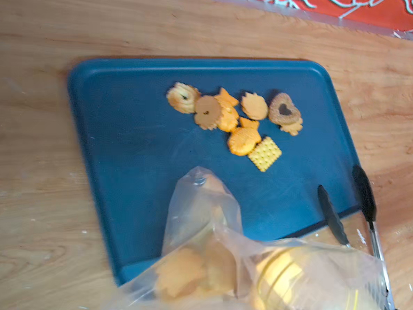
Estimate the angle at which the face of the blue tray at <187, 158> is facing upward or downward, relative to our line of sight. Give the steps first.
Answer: Normal (right, down, forward): [0.13, -0.36, -0.92]
Result: 20 degrees up
